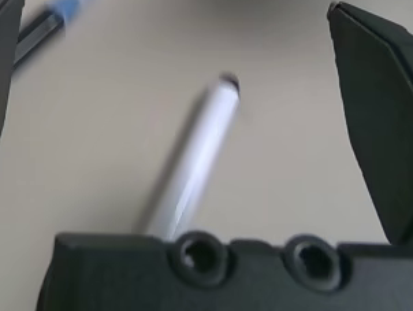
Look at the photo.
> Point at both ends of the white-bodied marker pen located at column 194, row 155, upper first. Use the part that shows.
column 230, row 74 and column 156, row 241
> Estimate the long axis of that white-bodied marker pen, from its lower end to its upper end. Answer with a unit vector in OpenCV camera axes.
x=0.36, y=-0.78, z=0.52
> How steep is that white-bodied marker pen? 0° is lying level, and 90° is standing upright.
2 degrees
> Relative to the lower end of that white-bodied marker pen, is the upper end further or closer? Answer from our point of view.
Further
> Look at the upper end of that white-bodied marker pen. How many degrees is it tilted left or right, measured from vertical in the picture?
24 degrees right
